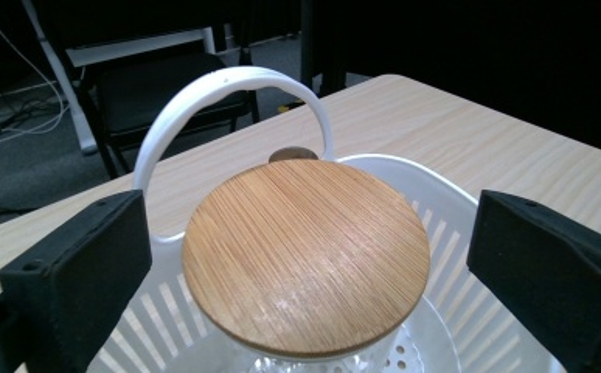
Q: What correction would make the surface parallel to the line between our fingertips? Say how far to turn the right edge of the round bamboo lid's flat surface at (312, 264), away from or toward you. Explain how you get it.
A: Normal (right, down, forward): [0.00, -0.75, -0.66]
Line between the fingertips: [1.00, 0.00, 0.06]
Result: Turn it 3° away from me.
